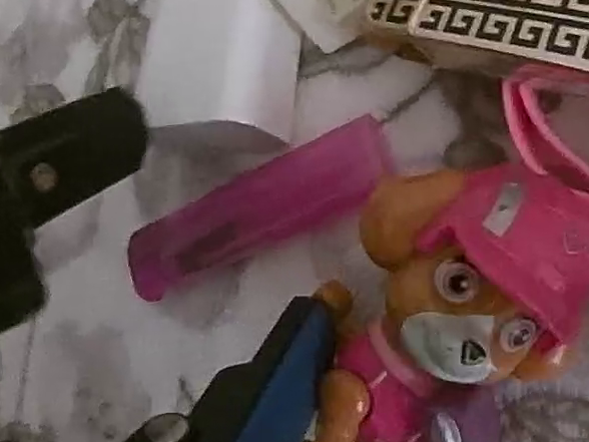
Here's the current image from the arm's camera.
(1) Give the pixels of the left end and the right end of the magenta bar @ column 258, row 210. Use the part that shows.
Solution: column 128, row 277 and column 391, row 144
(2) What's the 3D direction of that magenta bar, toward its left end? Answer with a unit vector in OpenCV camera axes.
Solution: [-0.82, 0.39, 0.42]
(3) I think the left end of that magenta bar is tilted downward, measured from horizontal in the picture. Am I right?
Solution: yes
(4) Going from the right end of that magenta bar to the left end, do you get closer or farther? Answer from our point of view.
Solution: farther
